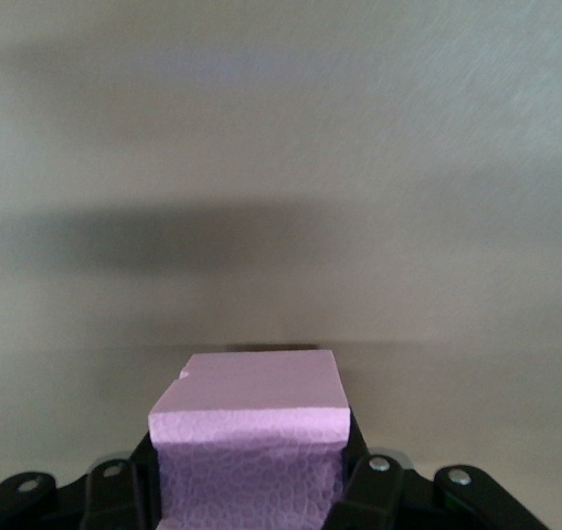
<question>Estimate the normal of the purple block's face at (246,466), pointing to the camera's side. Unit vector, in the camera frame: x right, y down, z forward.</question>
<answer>[0.01, 0.09, -1.00]</answer>
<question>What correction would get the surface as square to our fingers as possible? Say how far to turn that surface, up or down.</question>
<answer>turn it down by 1°</answer>
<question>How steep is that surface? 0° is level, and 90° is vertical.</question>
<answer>13°</answer>
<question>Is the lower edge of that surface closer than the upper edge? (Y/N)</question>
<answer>N</answer>
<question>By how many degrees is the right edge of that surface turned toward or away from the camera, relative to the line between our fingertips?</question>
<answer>away by 1°</answer>
